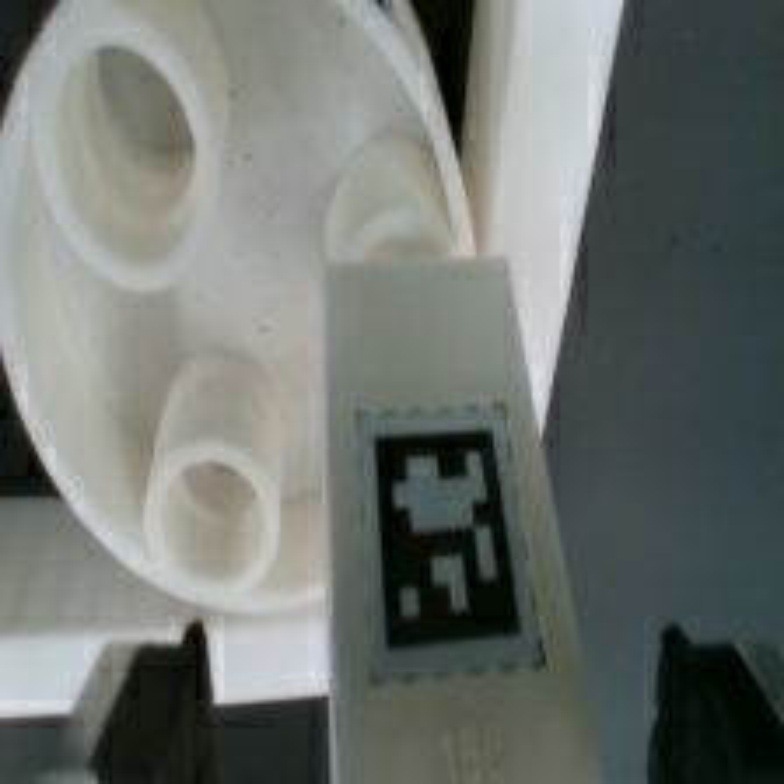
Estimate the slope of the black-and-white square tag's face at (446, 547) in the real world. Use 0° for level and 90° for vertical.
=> 73°.
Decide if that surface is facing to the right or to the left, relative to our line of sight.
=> To the right.
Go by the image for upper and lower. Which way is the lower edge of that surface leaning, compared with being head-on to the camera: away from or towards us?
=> Towards us.
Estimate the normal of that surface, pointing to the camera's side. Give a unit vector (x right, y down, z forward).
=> [0.09, -0.56, -0.82]
